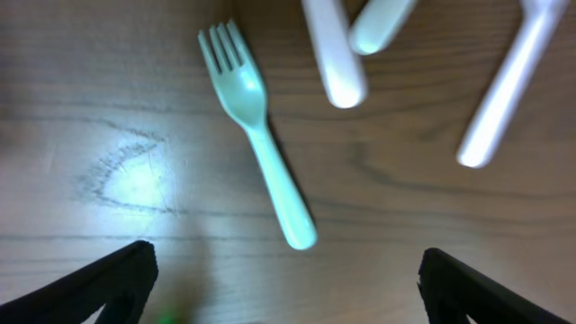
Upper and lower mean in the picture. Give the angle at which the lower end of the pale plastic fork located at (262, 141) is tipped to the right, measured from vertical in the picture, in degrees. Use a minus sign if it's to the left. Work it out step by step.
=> Ends: lower (306, 249); upper (214, 25)
Result: 22
